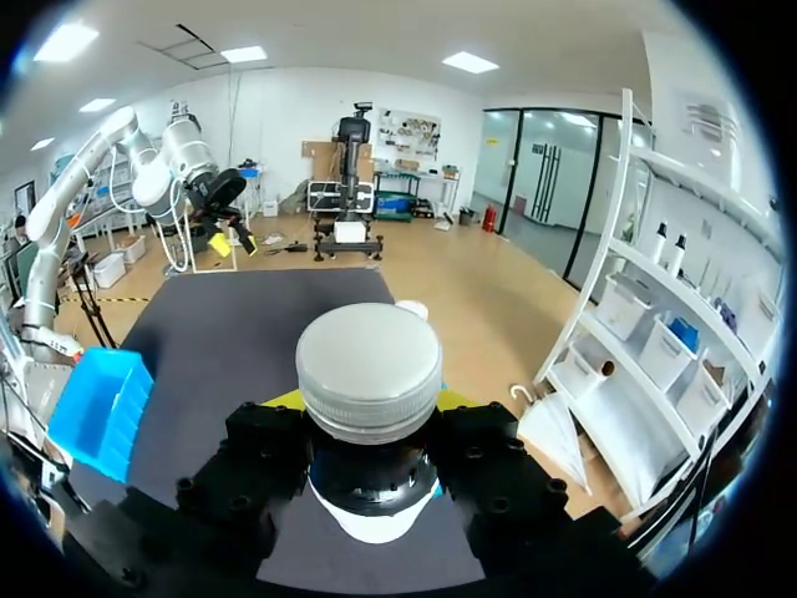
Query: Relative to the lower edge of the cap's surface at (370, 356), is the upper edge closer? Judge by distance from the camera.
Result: no
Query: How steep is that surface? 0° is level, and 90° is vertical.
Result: 11°
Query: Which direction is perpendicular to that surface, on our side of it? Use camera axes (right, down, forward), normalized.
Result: (0.03, -0.76, -0.65)
